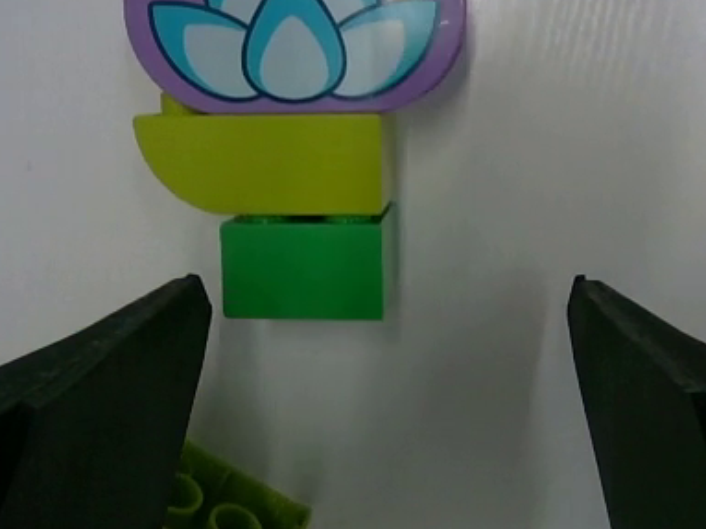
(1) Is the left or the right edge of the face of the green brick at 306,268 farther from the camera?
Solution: The left edge.
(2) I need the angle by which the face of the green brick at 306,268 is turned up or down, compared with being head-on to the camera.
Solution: Down by 15°.
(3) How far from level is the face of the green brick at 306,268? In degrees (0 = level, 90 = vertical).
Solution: 1°.
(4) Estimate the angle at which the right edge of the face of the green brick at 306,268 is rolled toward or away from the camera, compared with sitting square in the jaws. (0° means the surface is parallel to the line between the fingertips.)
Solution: Toward the camera by 3°.
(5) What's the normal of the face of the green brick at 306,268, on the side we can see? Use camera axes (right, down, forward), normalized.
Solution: (-0.14, 0.25, -0.96)
